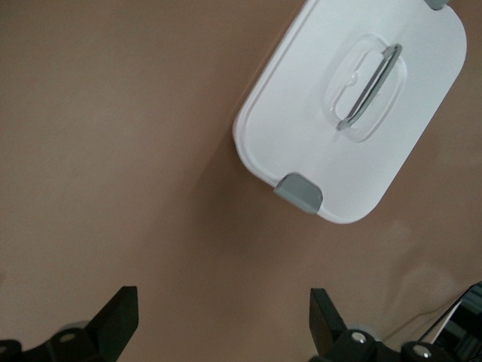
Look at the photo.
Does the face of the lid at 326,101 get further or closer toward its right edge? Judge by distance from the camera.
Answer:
Further.
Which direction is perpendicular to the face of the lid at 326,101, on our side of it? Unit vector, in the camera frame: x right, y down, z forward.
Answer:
[0.26, 0.18, -0.95]
